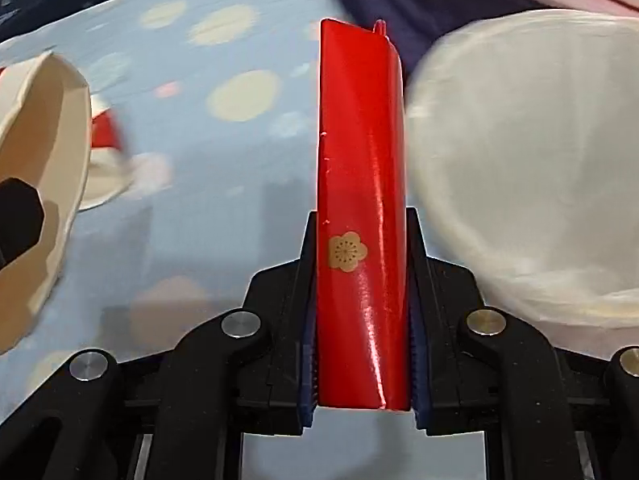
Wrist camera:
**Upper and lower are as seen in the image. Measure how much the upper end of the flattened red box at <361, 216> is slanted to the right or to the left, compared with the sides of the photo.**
0°

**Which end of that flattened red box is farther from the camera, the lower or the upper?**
Upper

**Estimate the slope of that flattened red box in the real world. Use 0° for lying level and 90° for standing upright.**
9°

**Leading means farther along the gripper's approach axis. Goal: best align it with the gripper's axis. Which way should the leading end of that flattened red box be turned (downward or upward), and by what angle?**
Turn it 40° down

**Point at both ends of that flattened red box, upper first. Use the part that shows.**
<361, 19> and <361, 412>

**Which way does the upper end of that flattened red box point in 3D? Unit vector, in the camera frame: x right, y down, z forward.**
(0.04, -0.94, 0.34)

